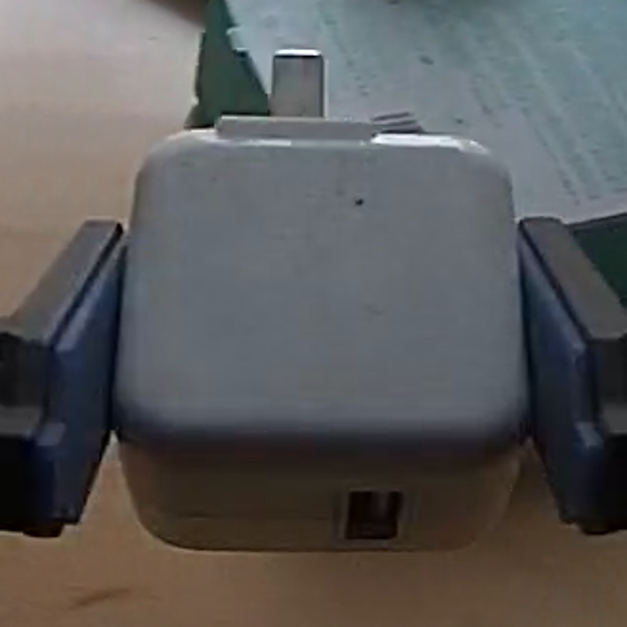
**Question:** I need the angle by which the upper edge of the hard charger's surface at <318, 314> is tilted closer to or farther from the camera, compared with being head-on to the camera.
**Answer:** 33 deg farther from the camera.

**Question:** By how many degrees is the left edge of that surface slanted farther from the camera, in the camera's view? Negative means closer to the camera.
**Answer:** -2

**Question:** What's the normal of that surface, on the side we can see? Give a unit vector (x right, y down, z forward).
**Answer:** [0.03, -0.54, -0.84]

